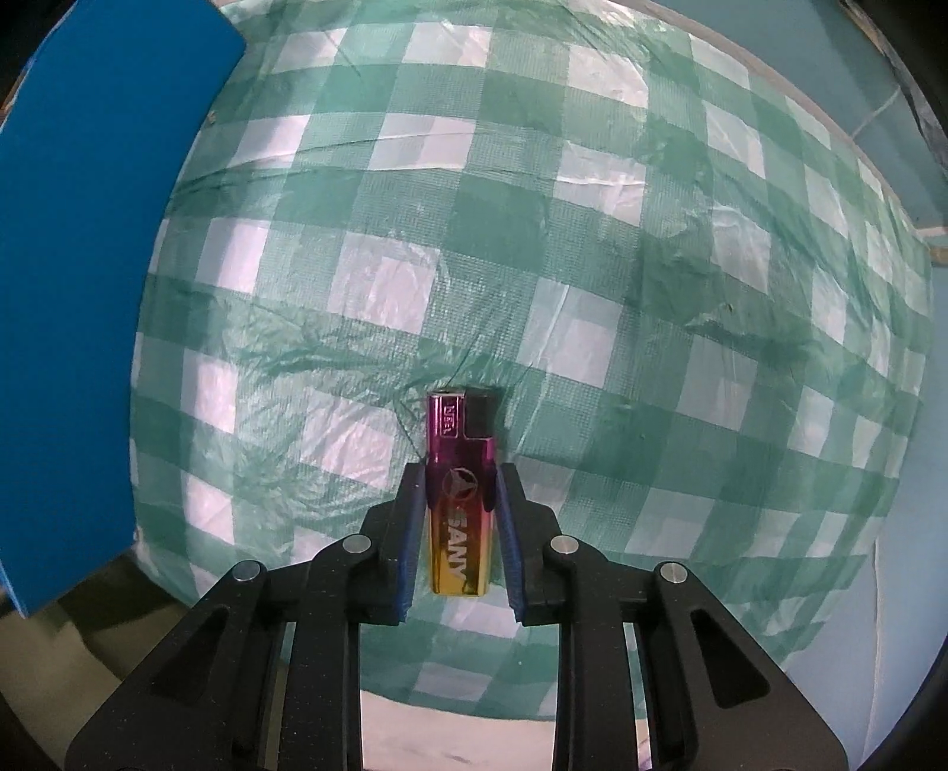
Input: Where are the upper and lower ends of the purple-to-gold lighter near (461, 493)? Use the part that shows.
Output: (458, 389) and (463, 595)
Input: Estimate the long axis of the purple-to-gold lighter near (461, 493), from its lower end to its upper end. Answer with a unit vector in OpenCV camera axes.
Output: [-0.02, -1.00, -0.01]
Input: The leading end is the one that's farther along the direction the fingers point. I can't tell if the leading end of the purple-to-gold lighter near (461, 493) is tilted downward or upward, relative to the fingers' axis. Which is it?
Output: Up
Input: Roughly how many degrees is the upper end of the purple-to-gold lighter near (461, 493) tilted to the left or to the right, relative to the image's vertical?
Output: Left by 1 deg
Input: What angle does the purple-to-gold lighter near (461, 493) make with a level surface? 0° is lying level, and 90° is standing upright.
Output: 6 deg
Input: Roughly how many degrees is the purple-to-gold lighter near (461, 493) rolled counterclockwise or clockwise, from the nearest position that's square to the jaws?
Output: CCW by 2 deg
